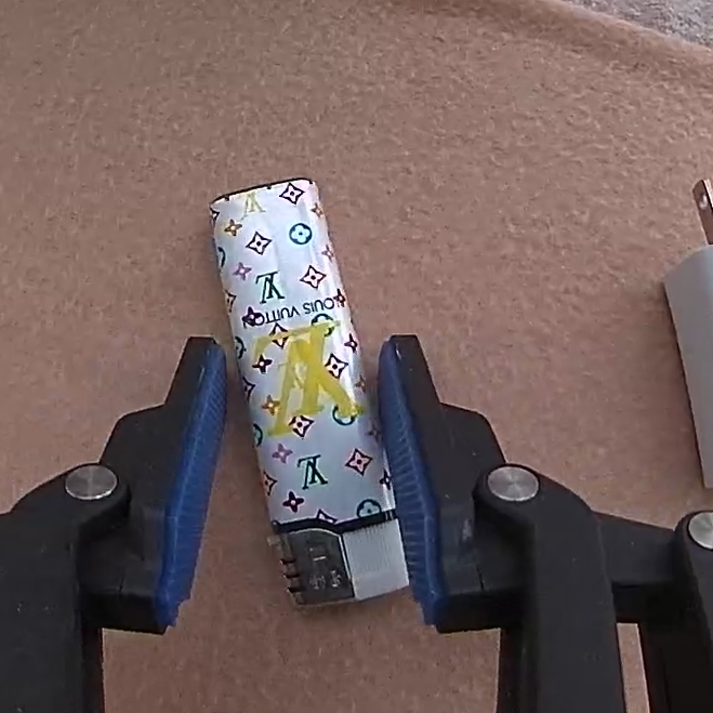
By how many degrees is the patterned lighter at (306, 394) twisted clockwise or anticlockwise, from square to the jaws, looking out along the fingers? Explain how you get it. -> Ends: upper (263, 185); lower (351, 601)
Axis, lower to upper (right, down, forward): (-0.22, -0.96, 0.14)
Fingers: (-0.08, -0.49, 0.87)
Result: Anticlockwise by 15 degrees.
